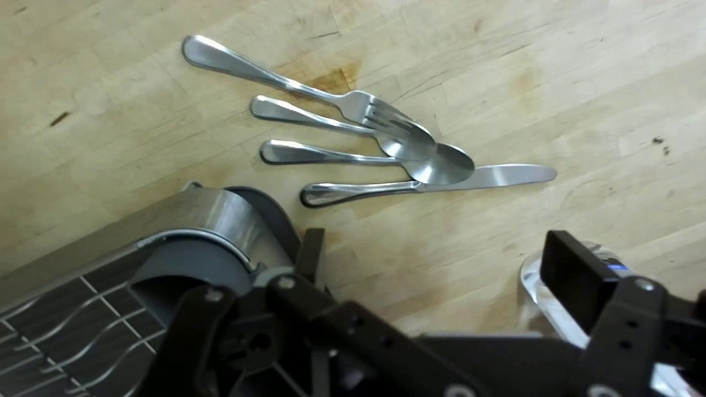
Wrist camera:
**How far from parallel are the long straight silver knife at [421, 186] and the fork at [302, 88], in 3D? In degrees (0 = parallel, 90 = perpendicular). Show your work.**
Ends: left [300, 198]; right [556, 172]
Axis, right to left (right, down, forward): [-0.99, 0.10, -0.02]
Other ends: right [409, 125]; left [181, 46]
Other axis, left to right: [0.94, 0.28, 0.22]
Result: 25°

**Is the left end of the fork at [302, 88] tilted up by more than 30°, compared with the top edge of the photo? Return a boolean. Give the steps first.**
Ends: left [181, 46]; right [409, 125]
Result: false

